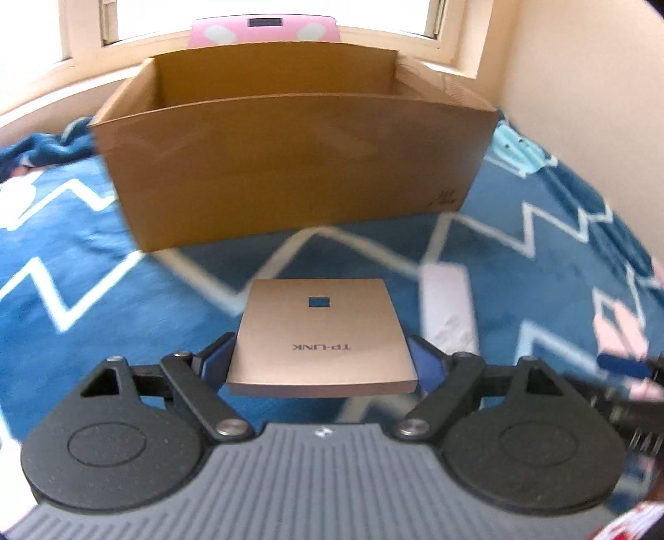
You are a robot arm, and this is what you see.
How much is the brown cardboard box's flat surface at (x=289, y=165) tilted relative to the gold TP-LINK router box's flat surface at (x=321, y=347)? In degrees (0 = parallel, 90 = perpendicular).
72°
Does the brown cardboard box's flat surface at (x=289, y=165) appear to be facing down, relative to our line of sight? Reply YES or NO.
YES
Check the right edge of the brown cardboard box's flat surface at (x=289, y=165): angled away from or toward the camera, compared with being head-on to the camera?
Away from the camera
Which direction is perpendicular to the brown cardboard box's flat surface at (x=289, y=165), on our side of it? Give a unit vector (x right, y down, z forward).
x=0.29, y=0.78, z=-0.55
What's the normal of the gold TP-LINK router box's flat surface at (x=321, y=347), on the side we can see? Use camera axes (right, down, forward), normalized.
x=0.01, y=-0.81, z=-0.59
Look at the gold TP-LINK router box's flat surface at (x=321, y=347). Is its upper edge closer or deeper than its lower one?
Deeper
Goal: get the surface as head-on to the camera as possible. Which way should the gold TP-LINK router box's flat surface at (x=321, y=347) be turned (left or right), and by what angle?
Turn it right by 1°
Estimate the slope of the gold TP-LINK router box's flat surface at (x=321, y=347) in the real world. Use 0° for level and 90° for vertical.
14°
